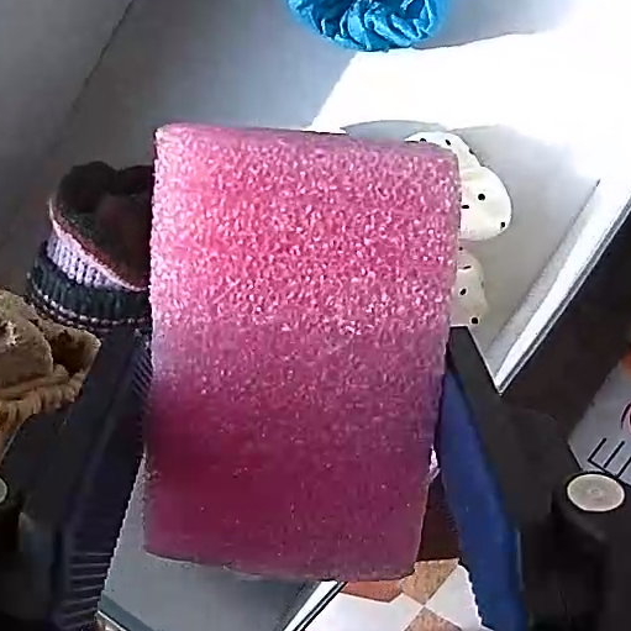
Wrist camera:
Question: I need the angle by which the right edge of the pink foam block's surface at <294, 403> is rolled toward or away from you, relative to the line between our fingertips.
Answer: 3° toward me

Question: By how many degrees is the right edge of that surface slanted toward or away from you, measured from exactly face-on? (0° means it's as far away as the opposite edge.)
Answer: 3° toward me

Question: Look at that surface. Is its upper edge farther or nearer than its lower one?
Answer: nearer

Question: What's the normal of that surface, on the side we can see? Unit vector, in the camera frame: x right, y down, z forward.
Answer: x=-0.02, y=0.24, z=-0.97

